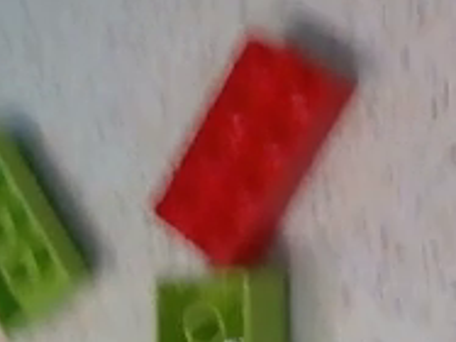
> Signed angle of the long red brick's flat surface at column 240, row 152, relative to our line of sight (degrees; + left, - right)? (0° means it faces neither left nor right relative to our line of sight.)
32
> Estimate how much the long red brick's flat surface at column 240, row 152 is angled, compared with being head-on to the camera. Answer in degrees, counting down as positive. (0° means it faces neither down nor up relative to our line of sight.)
-4
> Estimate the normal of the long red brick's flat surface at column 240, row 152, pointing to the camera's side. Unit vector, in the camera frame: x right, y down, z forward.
[-0.54, -0.04, -0.84]
